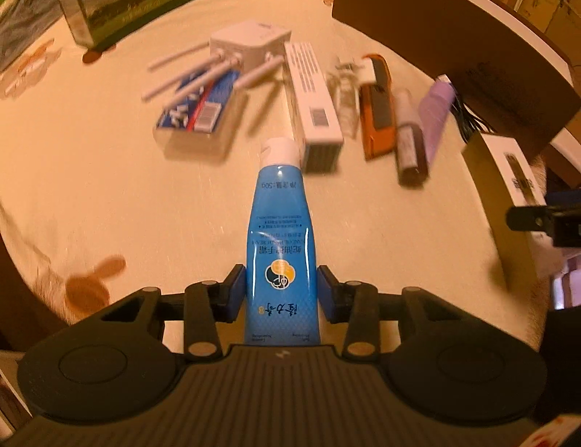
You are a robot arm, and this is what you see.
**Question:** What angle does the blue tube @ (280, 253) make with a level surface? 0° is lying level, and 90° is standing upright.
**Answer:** 2°.

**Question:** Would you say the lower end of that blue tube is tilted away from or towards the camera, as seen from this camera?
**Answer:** Towards the camera.

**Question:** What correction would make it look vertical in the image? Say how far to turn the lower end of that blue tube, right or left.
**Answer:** 0°.

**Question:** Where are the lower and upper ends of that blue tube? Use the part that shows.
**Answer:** (281, 346) and (280, 159)

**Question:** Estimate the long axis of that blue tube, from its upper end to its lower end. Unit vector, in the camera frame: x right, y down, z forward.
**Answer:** x=0.02, y=0.91, z=-0.41

